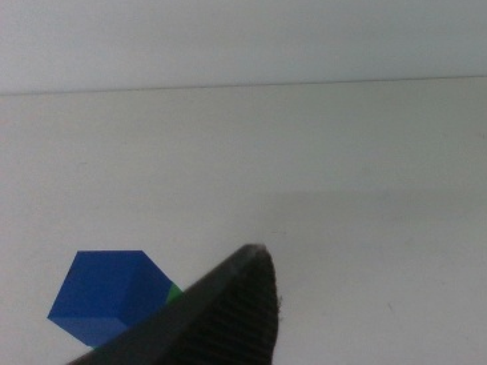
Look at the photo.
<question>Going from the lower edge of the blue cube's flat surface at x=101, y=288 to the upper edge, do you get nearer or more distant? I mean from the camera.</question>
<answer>More distant.</answer>
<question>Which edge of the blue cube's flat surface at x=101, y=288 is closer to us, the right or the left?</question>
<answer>Right.</answer>
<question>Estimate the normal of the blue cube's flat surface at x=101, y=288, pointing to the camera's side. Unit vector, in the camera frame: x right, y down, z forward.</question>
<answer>(-0.39, -0.50, -0.77)</answer>
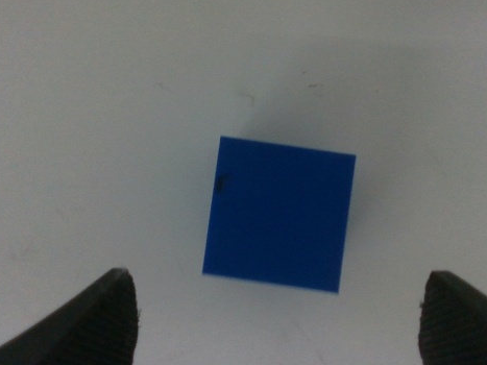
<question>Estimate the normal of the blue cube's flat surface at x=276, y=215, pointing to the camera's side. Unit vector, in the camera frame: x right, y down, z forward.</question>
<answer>(-0.02, -0.08, -1.00)</answer>
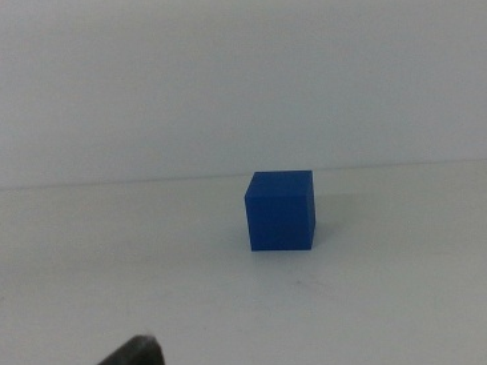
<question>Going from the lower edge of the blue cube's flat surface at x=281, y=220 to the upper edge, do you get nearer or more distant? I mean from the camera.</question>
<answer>Nearer.</answer>
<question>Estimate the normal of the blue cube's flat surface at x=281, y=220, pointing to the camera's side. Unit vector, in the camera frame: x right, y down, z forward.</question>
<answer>(-0.14, 0.52, -0.84)</answer>
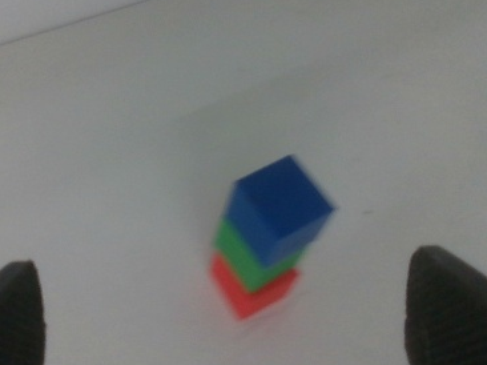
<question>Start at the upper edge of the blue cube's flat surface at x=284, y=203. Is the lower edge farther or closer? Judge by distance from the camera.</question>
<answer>Closer.</answer>
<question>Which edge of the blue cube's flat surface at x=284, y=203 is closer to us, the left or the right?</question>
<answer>Left.</answer>
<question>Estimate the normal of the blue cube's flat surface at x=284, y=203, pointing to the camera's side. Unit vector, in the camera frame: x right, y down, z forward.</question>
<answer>(0.14, -0.46, -0.88)</answer>
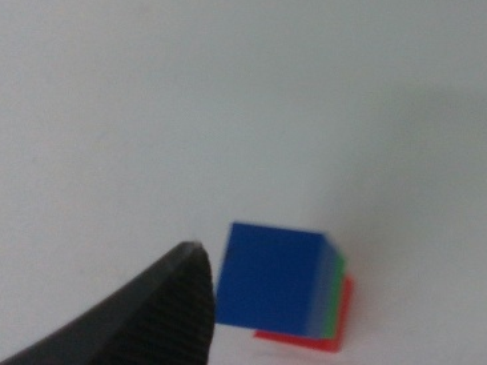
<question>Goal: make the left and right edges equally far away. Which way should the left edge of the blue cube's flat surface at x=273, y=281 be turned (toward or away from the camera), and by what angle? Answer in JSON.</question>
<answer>{"turn": "toward", "degrees": 12}</answer>
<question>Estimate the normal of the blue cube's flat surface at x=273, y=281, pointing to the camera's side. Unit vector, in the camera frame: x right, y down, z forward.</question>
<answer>(-0.26, -0.21, -0.94)</answer>
